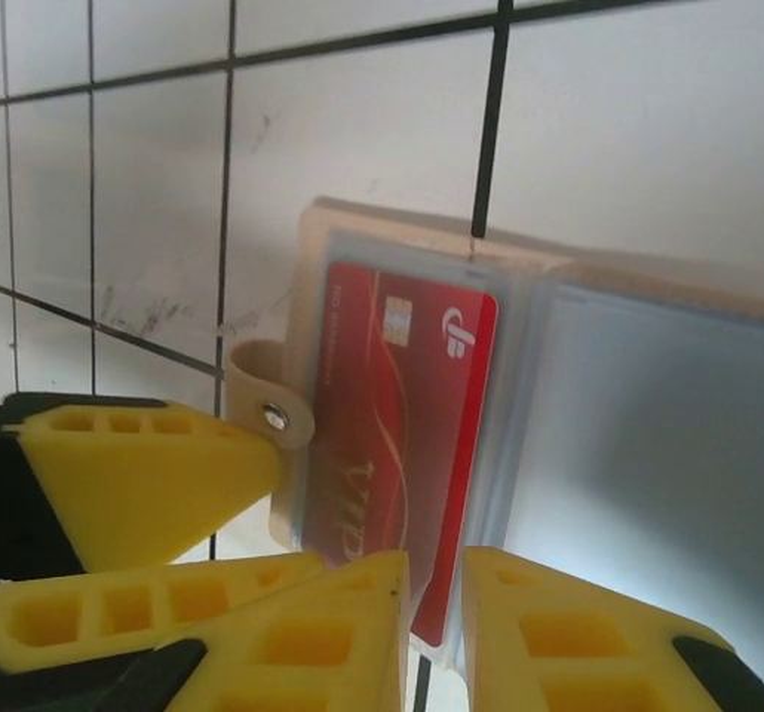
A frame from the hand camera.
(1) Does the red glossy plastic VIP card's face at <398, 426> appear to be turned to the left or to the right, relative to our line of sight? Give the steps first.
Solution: Normal (right, down, forward): (-0.70, 0.07, -0.71)
Result: Left
